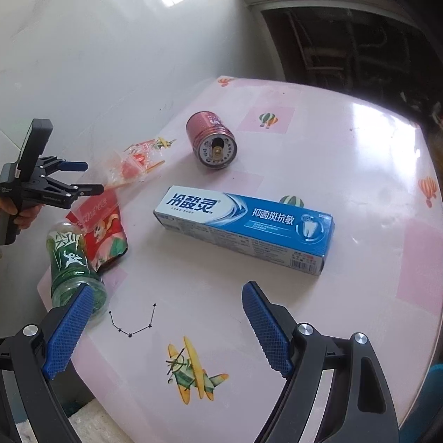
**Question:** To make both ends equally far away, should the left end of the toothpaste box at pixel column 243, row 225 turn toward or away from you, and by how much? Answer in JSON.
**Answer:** {"turn": "toward", "degrees": 30}

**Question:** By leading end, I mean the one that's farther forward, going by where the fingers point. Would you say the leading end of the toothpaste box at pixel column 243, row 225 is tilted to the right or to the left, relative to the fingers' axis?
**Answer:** Left.

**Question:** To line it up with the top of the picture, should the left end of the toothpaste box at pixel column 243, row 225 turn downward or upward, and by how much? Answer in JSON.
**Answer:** {"turn": "down", "degrees": 15}

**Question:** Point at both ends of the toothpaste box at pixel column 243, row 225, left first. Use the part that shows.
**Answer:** column 155, row 204 and column 329, row 249

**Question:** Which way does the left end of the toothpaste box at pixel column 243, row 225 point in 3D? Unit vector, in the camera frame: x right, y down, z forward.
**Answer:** x=-0.83, y=-0.21, z=0.51

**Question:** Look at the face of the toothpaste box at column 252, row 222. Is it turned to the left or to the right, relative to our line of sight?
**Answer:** Left.

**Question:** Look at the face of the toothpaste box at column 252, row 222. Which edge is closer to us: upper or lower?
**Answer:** Lower.

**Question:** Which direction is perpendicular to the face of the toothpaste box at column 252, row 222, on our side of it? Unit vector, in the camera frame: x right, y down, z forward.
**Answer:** x=-0.31, y=-0.58, z=-0.75

